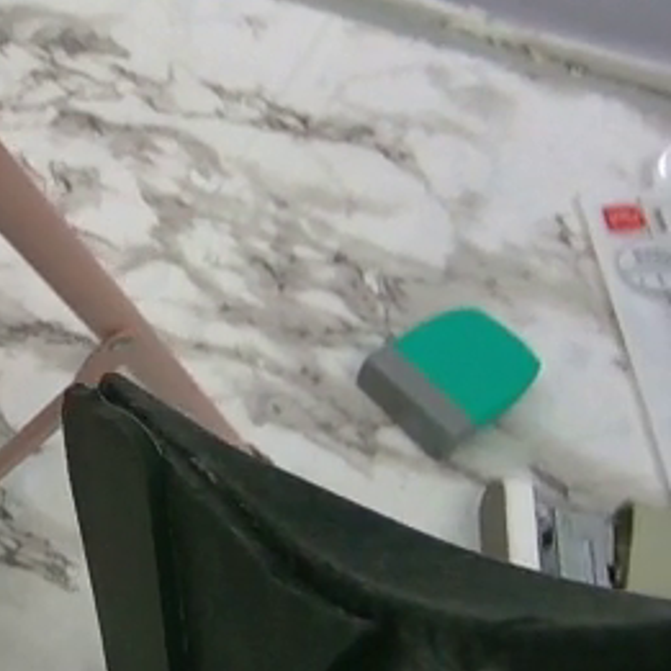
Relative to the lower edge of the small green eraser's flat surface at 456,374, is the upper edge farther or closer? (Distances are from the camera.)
farther
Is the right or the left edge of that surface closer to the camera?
the left edge
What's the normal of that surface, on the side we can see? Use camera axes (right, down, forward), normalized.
x=0.22, y=-0.52, z=-0.83
